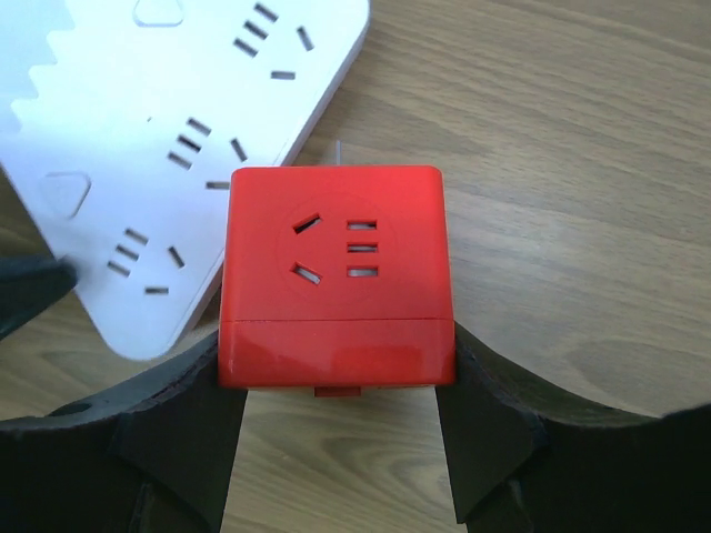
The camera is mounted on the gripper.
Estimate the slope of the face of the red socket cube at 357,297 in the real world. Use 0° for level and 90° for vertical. 21°
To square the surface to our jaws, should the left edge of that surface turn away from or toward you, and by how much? Turn it away from me by 1°
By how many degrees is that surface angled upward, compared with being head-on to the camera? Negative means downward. 11
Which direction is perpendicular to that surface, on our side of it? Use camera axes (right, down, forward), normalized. (0.01, -0.27, -0.96)
